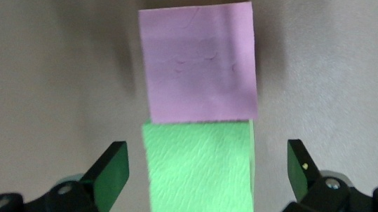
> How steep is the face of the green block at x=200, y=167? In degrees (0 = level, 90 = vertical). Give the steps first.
Normal (right, down, forward): x=-0.23, y=0.29, z=-0.93
Up: x=-0.21, y=0.35, z=-0.91
Result: 4°
